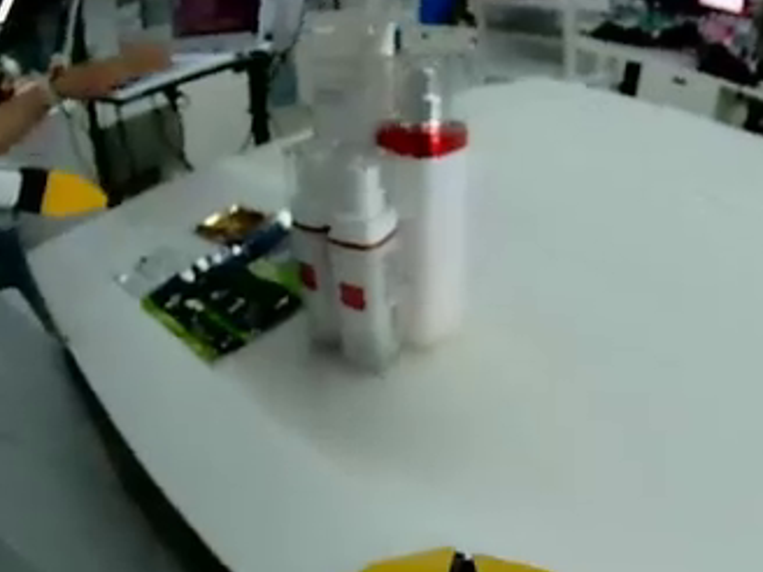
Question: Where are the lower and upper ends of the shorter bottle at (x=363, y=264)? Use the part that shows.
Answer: (x=369, y=371) and (x=360, y=156)

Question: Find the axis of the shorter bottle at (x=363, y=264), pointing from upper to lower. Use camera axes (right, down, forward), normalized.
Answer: x=0.03, y=0.87, z=0.49

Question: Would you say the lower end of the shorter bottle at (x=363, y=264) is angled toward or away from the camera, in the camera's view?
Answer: Away from the camera.

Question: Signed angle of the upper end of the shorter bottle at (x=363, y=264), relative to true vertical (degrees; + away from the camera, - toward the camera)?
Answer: 4

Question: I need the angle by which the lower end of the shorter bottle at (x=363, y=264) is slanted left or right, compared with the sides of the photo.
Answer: Right by 2°.

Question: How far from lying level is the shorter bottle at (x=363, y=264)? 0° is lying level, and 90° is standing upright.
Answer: 86°.

